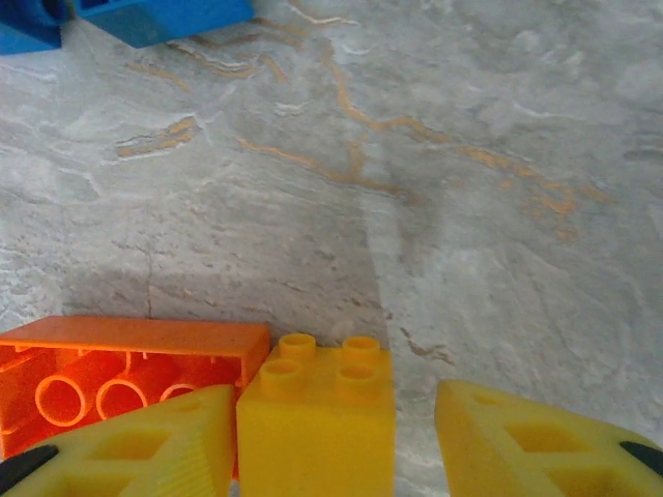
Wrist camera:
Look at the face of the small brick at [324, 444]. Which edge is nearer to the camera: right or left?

The right edge.

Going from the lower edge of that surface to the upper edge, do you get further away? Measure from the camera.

No.

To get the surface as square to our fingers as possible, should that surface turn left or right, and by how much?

Turn it 6 degrees right.

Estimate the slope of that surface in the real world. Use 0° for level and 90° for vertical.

3 degrees.

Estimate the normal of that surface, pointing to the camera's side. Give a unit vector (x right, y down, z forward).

x=-0.10, y=0.19, z=-0.98

